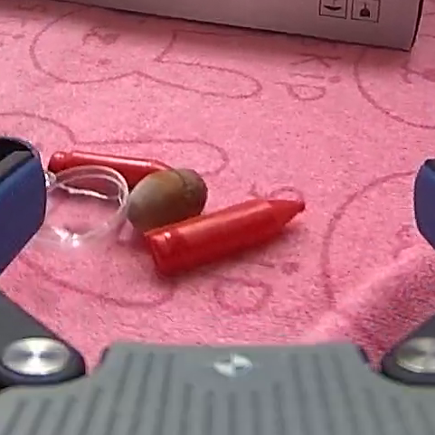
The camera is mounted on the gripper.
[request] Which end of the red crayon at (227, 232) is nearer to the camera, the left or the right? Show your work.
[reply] Ends: left (149, 257); right (305, 205)
Axis, right to left (right, down, forward): [-0.90, 0.30, -0.31]
Result: the left end
